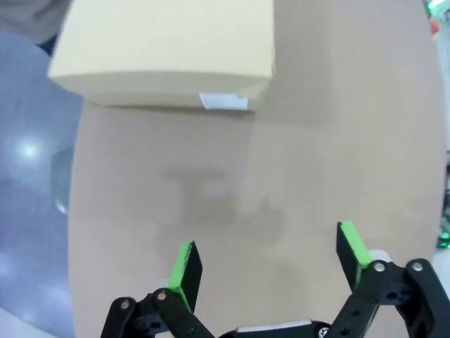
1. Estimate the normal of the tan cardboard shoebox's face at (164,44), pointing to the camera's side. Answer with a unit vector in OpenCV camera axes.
x=0.03, y=-0.06, z=-1.00
